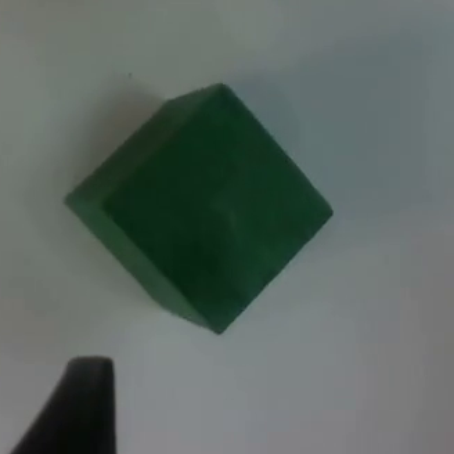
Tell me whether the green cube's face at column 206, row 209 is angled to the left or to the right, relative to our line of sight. to the right
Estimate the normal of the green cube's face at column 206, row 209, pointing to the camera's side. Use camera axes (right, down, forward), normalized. x=0.38, y=0.00, z=-0.93
